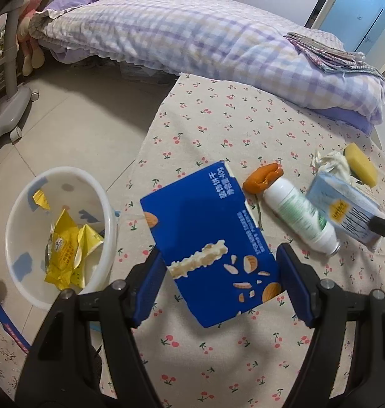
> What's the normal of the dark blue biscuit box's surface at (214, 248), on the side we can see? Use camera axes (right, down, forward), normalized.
(-0.15, -0.09, -0.99)
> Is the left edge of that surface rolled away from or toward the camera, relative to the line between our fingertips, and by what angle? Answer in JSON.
{"direction": "none", "degrees": 0}
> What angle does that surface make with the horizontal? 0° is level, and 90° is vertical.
24°.
